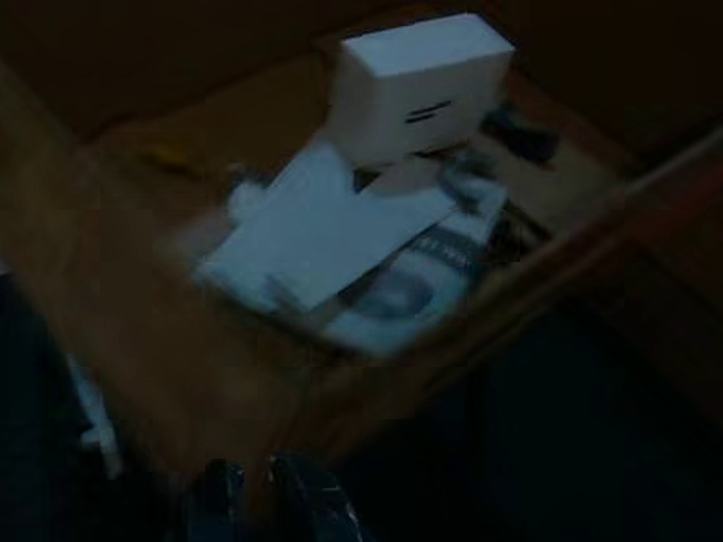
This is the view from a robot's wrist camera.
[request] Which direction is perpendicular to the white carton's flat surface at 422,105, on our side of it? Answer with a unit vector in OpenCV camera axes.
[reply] (0.53, 0.66, -0.53)
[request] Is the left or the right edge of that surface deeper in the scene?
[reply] The right edge
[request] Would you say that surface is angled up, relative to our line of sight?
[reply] No
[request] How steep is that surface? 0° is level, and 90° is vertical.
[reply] 85°
